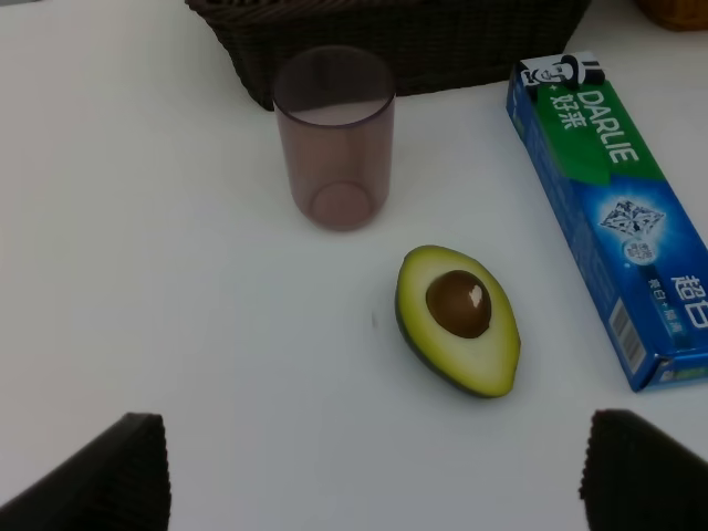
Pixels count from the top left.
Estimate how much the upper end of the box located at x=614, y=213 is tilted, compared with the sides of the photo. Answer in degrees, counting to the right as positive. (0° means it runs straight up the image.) -23
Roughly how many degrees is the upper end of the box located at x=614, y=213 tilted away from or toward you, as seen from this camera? 34 deg away from me
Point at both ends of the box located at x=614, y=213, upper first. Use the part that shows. x=545, y=49 and x=687, y=384
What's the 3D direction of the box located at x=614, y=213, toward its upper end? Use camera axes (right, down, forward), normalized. (-0.11, -0.83, 0.55)
